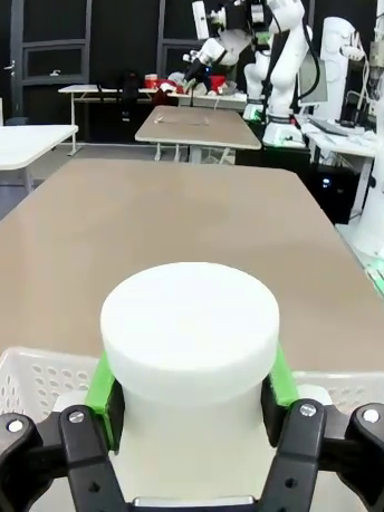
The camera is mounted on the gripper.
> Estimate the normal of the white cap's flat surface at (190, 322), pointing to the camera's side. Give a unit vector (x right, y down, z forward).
[-0.03, -0.86, -0.51]
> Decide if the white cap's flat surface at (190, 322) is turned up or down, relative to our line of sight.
Up.
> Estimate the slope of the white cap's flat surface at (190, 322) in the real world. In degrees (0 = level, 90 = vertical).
6 degrees.
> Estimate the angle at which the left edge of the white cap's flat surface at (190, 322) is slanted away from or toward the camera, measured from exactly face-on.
3 degrees away.
